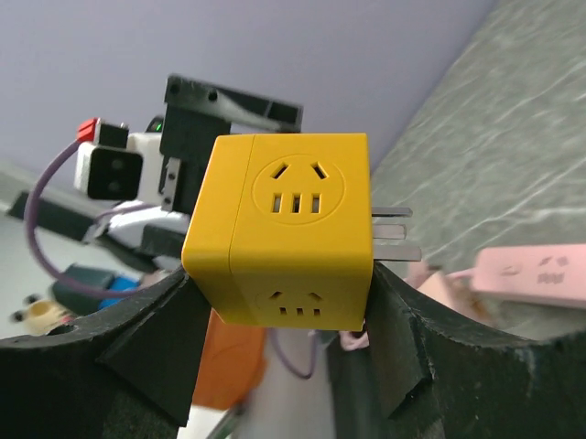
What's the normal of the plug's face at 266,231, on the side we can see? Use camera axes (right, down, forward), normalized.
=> x=-0.07, y=-0.56, z=-0.82
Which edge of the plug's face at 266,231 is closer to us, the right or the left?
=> Right.
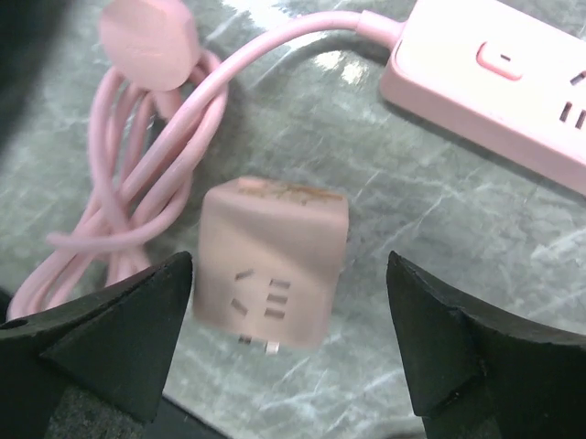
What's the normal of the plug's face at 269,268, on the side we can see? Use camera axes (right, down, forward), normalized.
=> x=-0.12, y=0.20, z=-0.97
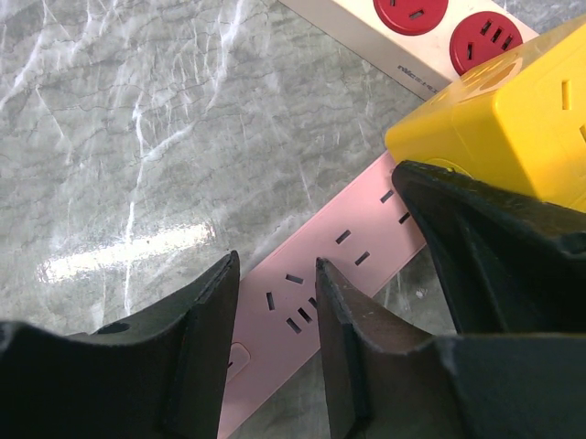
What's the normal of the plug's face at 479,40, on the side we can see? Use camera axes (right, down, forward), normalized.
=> x=0.05, y=-0.02, z=-1.00
